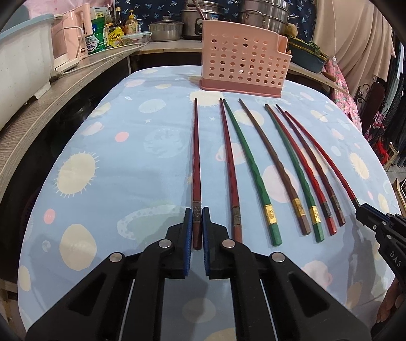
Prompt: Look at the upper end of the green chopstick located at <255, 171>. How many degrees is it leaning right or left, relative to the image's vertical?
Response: 20 degrees left

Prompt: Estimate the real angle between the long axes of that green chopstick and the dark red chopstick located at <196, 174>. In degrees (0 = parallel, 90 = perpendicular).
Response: 5 degrees

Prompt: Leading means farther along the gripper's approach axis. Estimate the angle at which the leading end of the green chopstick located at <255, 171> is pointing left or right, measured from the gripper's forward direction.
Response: 7 degrees left

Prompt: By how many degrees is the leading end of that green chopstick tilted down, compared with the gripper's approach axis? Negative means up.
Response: -37

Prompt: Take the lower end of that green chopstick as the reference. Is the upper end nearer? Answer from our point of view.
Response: no

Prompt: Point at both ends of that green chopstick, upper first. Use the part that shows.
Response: <224, 100> and <278, 246>

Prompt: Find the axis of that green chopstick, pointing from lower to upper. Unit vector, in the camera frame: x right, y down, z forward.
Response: x=-0.12, y=-0.79, z=0.60

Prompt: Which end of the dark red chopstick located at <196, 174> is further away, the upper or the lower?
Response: upper

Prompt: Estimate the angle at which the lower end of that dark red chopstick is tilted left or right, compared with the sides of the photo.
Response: 1 degree right

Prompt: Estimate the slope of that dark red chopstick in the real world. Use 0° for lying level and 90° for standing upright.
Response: 2 degrees

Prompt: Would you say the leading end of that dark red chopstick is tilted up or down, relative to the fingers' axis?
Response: up

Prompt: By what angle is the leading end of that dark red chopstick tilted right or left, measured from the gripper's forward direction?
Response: 1 degree left

